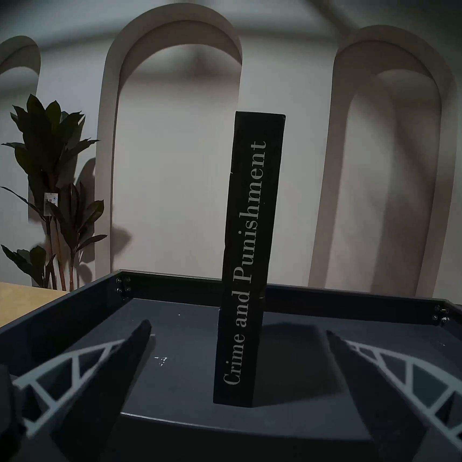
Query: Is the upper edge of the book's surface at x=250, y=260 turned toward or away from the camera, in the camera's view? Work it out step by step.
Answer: Normal (right, down, forward): (-0.16, 0.07, -0.98)
Result: toward
